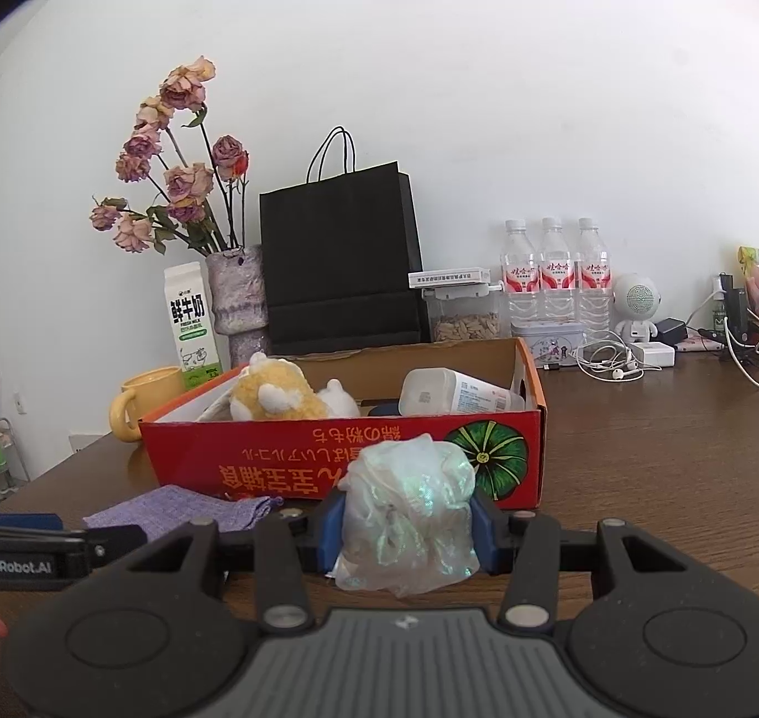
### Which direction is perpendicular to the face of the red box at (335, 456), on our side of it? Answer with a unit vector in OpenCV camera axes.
(-0.25, 0.29, -0.93)

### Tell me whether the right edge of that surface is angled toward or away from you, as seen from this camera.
Toward me.

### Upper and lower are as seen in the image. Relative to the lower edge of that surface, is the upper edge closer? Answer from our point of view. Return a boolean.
True

